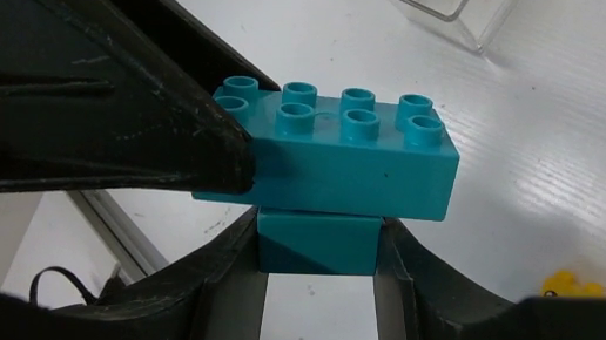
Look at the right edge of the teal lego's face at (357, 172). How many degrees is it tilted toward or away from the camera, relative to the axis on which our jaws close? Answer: 1 degree away.
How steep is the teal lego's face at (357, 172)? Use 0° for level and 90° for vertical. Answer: 47 degrees.
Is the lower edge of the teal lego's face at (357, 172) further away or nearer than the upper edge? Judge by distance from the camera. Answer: Further away.
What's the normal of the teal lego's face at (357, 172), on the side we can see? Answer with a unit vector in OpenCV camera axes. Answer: [-0.06, 0.47, -0.88]
